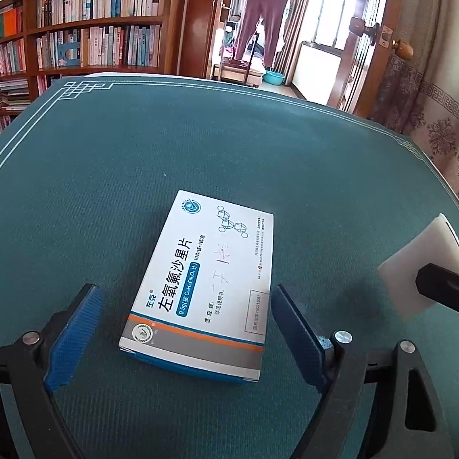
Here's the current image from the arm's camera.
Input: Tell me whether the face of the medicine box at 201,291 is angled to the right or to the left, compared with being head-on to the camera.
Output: right
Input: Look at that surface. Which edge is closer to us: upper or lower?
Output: lower
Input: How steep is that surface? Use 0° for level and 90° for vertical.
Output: 2 degrees
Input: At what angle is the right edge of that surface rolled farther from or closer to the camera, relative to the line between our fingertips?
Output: farther by 6 degrees
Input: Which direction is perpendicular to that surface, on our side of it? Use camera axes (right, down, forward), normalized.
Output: (0.25, -0.59, -0.77)
